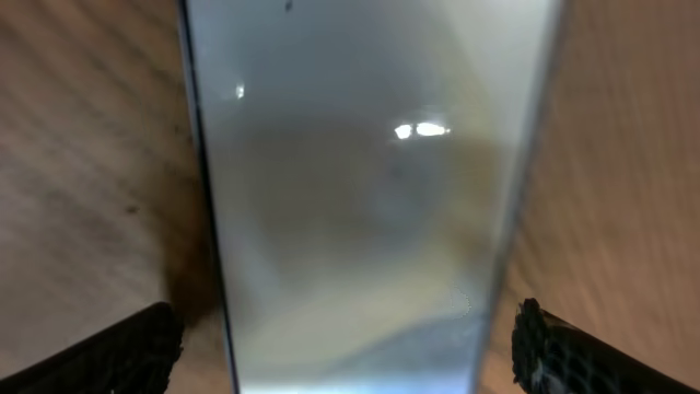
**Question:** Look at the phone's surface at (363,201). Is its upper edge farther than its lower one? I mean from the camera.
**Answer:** No.

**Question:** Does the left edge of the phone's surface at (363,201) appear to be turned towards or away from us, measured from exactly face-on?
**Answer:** Towards.

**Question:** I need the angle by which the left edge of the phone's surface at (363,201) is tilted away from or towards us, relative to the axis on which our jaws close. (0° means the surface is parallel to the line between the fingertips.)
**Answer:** Towards by 8°.

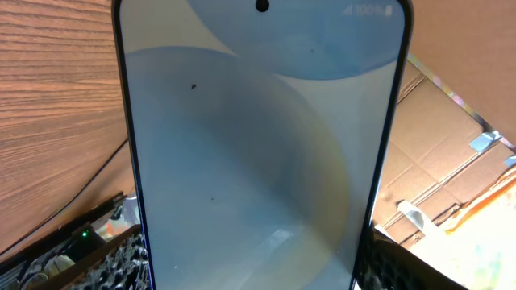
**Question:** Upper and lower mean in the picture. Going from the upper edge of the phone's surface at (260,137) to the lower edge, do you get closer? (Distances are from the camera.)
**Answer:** No.

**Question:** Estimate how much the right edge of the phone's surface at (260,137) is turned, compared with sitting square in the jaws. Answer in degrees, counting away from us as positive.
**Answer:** 0

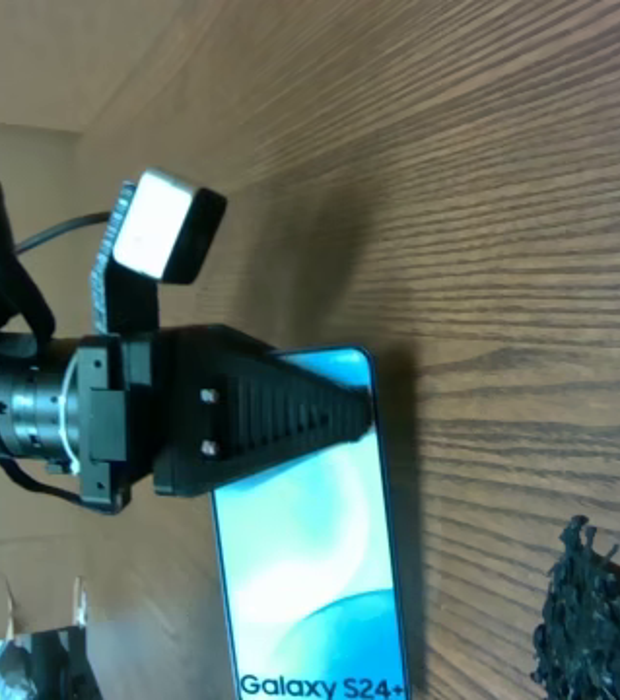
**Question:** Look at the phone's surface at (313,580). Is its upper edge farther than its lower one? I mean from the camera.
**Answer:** No.

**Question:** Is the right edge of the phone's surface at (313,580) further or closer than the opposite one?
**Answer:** Closer.

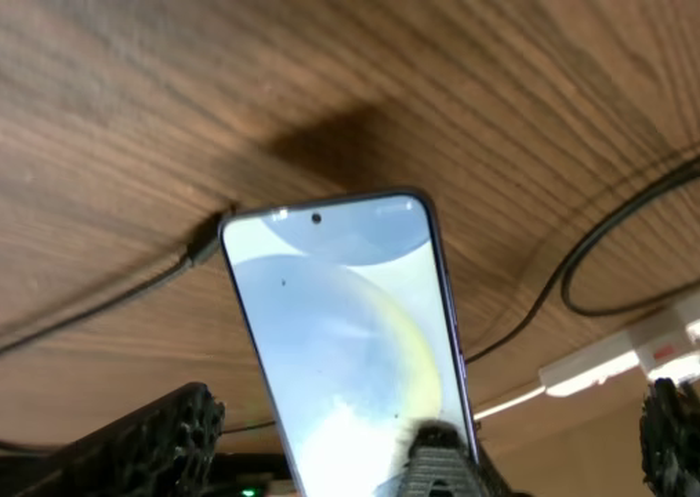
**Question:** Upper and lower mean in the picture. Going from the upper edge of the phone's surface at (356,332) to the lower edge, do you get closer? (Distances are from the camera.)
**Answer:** No.

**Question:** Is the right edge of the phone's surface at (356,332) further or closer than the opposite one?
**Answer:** Closer.

